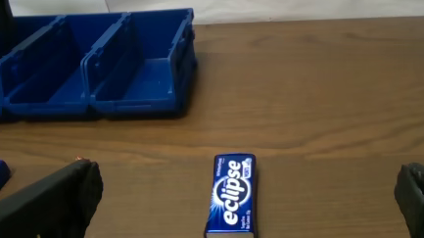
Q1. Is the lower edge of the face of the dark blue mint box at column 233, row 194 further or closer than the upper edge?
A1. closer

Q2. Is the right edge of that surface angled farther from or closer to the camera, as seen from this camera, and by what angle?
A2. 5 deg closer to the camera

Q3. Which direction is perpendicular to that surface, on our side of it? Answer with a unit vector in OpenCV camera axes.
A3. [-0.10, -0.75, -0.65]

